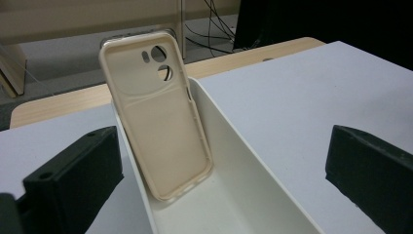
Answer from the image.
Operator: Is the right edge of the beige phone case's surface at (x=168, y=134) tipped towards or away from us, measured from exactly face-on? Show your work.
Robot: Normal (right, down, forward): x=0.52, y=0.03, z=-0.85
Result: away
